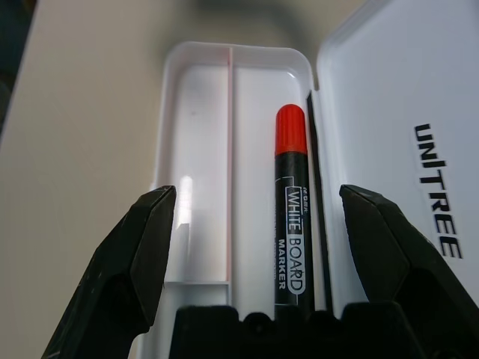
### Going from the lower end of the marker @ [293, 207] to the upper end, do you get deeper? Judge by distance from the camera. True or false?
true

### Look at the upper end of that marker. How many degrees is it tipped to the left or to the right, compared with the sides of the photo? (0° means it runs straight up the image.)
left by 2°

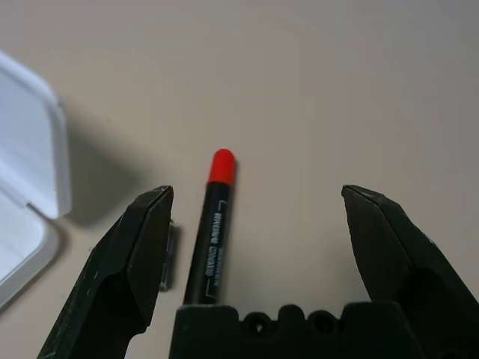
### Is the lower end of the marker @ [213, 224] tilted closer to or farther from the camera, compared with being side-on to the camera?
closer

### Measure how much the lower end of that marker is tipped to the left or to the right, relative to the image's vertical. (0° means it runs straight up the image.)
left by 10°

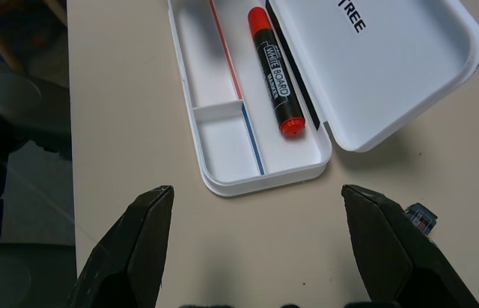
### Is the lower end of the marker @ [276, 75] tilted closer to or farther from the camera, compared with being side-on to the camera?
closer

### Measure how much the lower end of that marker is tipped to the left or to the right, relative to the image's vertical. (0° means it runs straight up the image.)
right by 20°

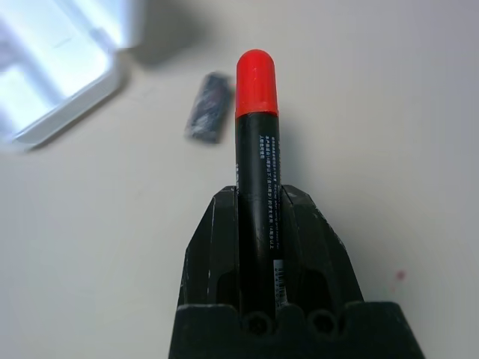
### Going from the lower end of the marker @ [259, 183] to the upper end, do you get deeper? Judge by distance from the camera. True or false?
true

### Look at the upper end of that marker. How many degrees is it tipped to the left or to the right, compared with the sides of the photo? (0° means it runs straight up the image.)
left by 2°

